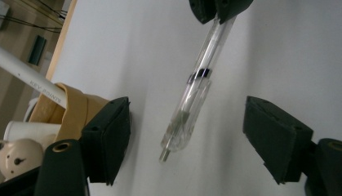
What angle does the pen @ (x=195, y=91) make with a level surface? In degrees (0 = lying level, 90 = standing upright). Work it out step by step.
Ends: upper (x=226, y=13); lower (x=165, y=163)
Axis, lower to upper (right, down, forward): (0.36, -0.93, -0.09)
Up: (-0.53, -0.29, -0.80)
Result: 8 degrees
